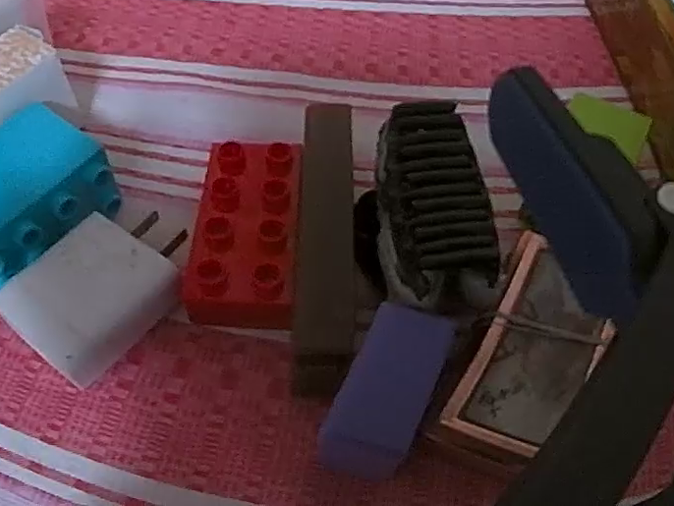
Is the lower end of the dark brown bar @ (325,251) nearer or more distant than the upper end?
nearer
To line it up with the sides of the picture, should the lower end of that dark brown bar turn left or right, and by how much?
turn it right by 1 deg
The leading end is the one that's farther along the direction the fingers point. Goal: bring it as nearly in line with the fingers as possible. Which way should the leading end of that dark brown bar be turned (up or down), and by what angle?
turn it down by 10 deg
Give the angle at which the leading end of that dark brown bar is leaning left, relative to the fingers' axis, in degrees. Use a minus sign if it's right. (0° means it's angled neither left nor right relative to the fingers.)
-7
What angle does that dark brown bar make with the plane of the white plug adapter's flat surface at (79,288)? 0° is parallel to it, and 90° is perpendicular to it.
2 deg
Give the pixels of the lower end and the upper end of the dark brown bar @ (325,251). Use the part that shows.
(320,396) and (325,104)
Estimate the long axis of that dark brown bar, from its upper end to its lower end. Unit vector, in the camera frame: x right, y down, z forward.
x=0.01, y=0.86, z=-0.51
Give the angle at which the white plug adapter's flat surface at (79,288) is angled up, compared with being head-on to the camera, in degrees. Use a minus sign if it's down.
27
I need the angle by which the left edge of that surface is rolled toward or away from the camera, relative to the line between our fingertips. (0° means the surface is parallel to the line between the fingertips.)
away from the camera by 3 deg
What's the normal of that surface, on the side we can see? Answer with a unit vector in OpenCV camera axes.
x=0.07, y=-0.49, z=-0.87
